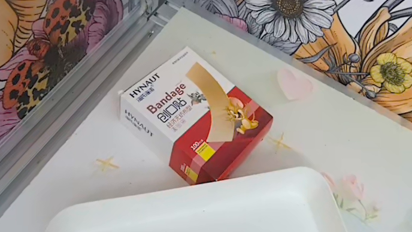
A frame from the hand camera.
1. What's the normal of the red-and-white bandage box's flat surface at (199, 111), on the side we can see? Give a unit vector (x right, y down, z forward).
x=0.17, y=-0.57, z=-0.80
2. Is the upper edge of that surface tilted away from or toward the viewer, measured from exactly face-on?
away from the viewer
